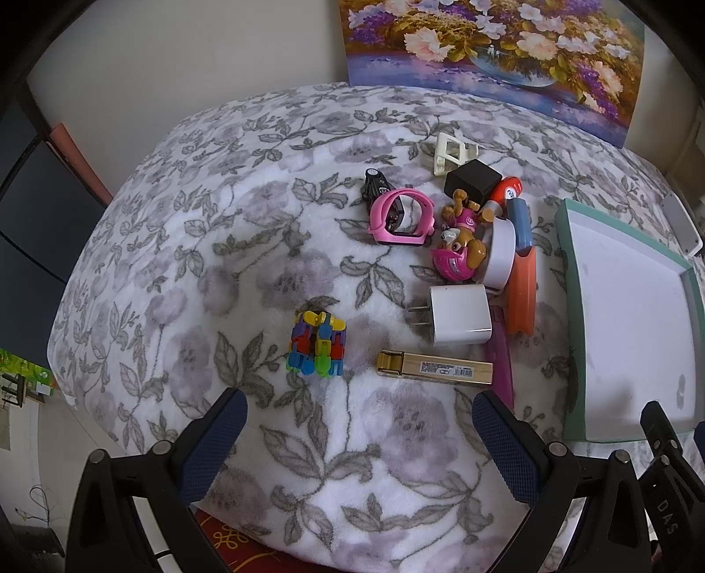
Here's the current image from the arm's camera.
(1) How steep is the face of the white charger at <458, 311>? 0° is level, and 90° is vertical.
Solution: 2°
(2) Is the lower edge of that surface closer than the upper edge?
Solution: Yes
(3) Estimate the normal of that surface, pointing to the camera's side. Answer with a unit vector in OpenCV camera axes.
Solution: [-0.15, -0.43, -0.89]
